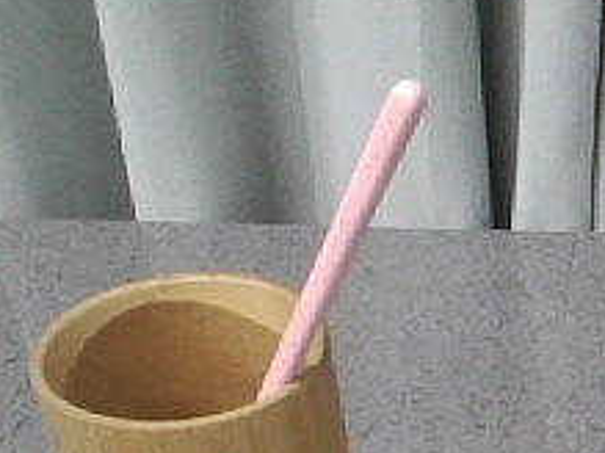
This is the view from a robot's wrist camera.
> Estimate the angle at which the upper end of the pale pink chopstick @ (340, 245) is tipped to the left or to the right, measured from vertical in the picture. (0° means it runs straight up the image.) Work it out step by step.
Ends: upper (416, 82); lower (266, 403)
Result: 25 degrees right
